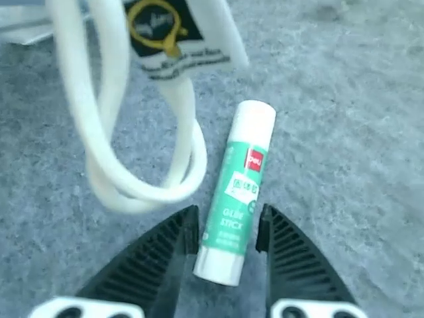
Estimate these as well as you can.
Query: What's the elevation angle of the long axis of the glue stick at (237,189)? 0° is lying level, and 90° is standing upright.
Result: 1 deg
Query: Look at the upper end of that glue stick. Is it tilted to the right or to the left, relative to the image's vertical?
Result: right
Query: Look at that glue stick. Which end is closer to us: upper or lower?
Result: lower
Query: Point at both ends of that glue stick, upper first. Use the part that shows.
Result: (256,101) and (217,283)
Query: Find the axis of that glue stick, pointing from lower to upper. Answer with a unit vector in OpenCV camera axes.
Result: x=0.23, y=-0.94, z=0.26
